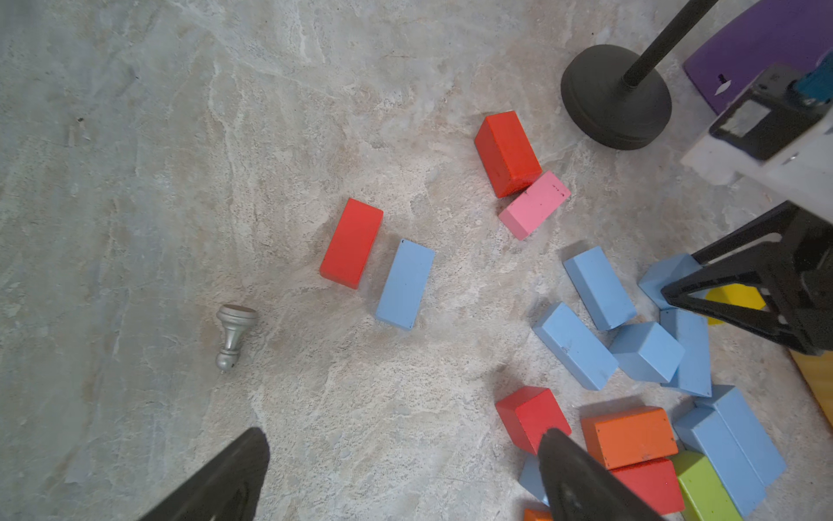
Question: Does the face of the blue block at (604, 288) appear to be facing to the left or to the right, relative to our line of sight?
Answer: To the right.

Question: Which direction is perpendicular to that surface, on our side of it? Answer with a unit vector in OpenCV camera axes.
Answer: [0.15, -0.30, -0.94]

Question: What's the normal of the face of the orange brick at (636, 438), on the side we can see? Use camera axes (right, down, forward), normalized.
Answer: [0.15, -0.29, -0.94]

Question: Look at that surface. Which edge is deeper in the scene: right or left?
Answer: The right edge.

